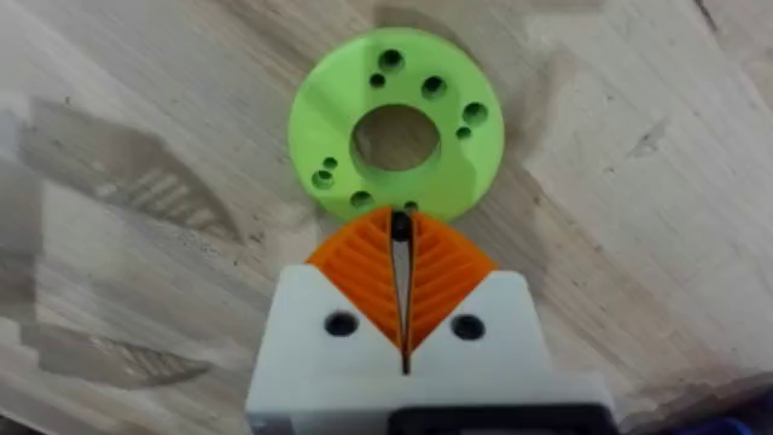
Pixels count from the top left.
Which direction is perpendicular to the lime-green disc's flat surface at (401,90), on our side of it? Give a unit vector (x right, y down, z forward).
[-0.02, 0.51, -0.86]
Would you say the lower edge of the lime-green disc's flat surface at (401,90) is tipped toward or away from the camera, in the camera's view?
Away.
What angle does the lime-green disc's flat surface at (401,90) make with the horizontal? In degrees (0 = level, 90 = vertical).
0 degrees.
